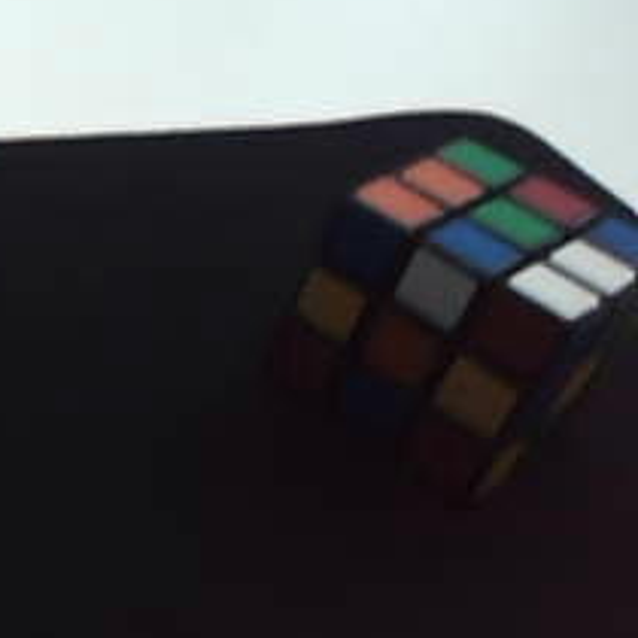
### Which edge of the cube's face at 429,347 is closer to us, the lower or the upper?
Upper.

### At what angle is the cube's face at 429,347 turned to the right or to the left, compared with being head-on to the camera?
28 deg left.

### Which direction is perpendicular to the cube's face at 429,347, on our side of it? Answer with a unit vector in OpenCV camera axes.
x=-0.50, y=0.34, z=-0.80

